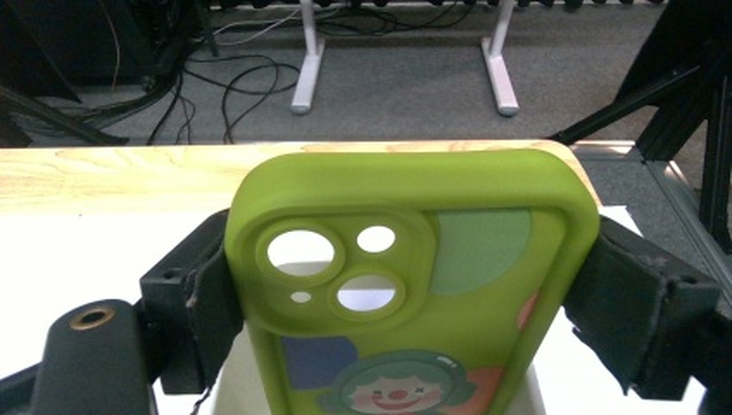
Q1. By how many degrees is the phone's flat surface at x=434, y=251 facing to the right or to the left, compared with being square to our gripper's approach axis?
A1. To the right by 4 deg

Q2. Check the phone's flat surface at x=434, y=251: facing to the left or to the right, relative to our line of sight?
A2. To the right

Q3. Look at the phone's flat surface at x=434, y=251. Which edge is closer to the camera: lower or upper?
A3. The upper edge

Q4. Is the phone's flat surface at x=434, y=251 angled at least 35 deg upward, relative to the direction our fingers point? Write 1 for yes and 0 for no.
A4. 0

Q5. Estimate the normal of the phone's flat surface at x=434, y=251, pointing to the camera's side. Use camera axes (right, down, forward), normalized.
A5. x=0.07, y=0.55, z=-0.83

